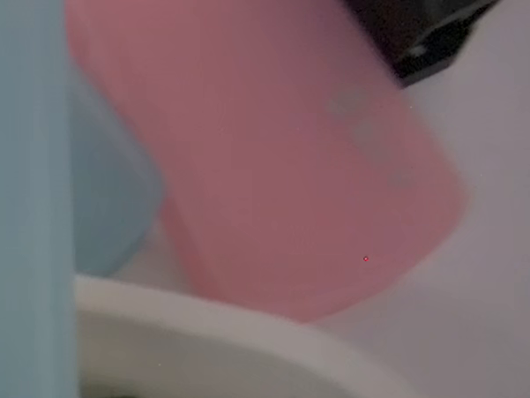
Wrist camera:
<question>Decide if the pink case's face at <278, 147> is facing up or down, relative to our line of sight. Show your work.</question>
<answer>Normal (right, down, forward): [0.34, -0.55, -0.76]
Result: up</answer>
